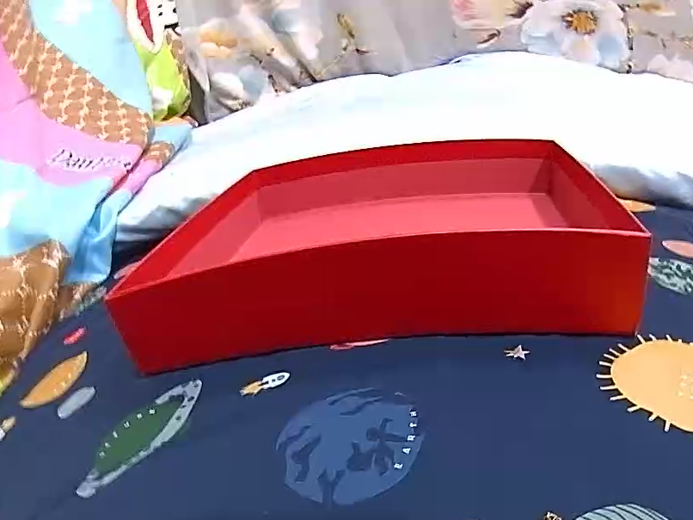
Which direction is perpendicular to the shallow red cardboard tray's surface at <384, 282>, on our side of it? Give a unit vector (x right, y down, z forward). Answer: x=-0.14, y=0.42, z=-0.90
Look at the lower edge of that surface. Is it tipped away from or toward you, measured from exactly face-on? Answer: away
